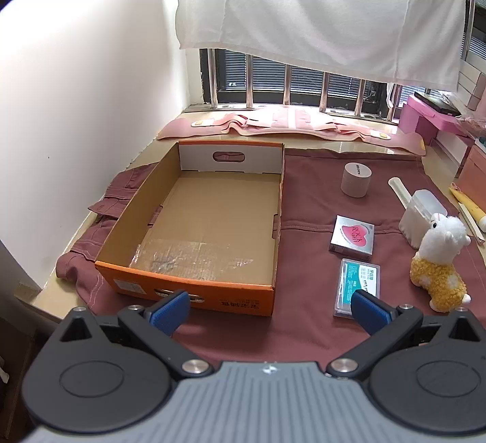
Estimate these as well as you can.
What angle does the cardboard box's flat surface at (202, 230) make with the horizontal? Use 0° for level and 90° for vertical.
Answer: 1 deg.
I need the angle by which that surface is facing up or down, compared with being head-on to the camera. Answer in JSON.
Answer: {"direction": "up", "degrees": 45}
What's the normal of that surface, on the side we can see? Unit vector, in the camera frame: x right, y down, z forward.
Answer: x=-0.04, y=-0.73, z=-0.69
